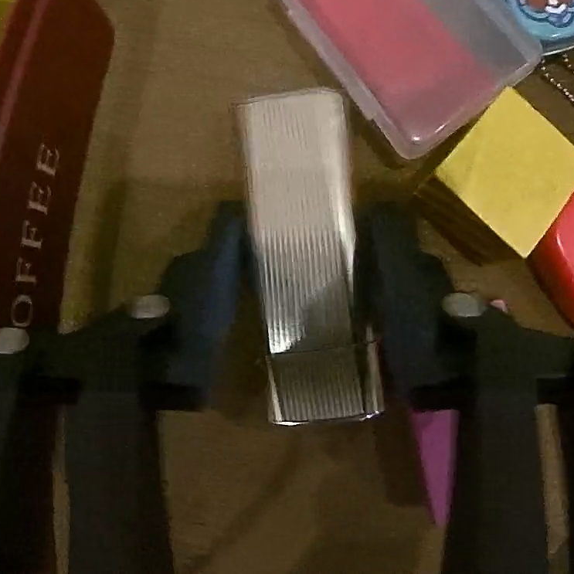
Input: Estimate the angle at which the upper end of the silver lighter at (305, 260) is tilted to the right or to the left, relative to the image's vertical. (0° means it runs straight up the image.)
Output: left by 7 degrees
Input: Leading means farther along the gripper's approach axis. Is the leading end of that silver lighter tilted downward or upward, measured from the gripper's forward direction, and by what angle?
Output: up by 55 degrees
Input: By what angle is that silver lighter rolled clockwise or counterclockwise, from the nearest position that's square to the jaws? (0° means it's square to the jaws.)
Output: CCW by 9 degrees
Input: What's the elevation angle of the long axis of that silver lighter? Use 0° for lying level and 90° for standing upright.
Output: 3 degrees
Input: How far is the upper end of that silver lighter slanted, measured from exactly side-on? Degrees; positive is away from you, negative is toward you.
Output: 0
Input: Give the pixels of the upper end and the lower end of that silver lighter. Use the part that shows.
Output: (284, 92) and (327, 425)
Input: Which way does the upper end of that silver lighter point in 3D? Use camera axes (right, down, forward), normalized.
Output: (-0.12, -0.99, -0.06)
